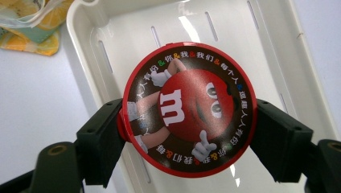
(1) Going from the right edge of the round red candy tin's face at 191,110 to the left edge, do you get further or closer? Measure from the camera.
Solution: Closer
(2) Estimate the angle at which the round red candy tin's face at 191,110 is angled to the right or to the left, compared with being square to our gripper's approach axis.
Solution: 4 degrees right
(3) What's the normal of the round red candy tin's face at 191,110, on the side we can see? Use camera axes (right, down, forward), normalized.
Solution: [0.07, -0.16, -0.98]
